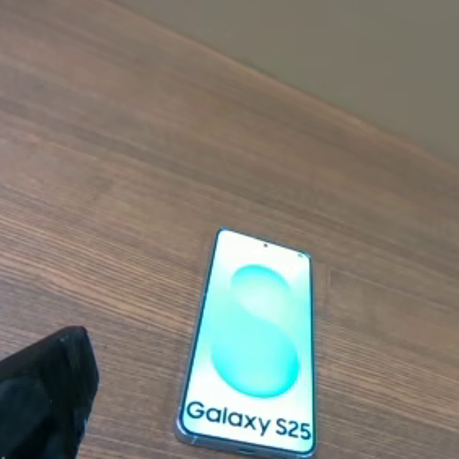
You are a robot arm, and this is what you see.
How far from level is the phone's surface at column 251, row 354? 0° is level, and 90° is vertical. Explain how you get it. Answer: Normal (right, down, forward): [0.32, -0.70, -0.64]
Up: [0.33, -0.70, -0.63]
Result: 1 degree
